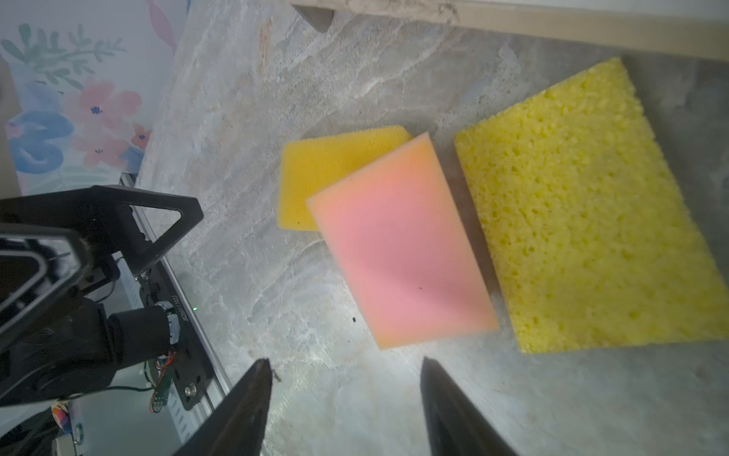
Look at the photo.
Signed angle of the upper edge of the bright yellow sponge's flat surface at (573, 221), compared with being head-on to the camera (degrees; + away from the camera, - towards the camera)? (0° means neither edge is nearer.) 4
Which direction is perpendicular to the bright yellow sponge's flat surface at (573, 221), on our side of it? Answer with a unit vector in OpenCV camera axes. x=-0.46, y=-0.04, z=-0.89
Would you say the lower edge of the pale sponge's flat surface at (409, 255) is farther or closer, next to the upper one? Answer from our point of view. Farther.
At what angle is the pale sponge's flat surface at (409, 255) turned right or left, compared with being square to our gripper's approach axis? 18° left.
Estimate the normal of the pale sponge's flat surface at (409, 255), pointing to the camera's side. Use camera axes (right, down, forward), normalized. x=-0.23, y=0.35, z=-0.91
